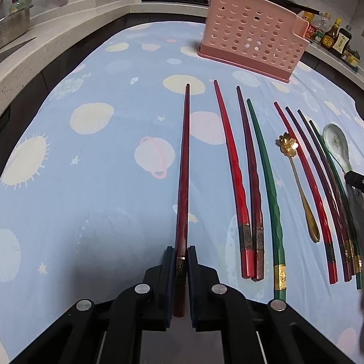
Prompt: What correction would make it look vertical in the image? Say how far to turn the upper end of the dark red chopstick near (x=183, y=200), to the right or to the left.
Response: Turn it left by 2 deg.

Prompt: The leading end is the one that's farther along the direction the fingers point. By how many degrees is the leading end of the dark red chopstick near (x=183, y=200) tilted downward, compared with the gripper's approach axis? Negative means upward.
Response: -49

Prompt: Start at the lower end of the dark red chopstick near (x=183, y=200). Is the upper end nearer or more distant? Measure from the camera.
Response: More distant.

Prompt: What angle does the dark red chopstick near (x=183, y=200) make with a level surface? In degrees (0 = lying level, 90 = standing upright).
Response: 1 deg.

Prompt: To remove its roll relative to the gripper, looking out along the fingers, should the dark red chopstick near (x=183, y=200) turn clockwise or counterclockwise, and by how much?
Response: Turn it CCW by 3 deg.

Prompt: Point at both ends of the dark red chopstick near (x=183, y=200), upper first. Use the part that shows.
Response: (x=187, y=83) and (x=178, y=317)

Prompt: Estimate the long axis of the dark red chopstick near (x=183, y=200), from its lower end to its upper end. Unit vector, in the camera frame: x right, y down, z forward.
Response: (0.04, -0.85, 0.52)

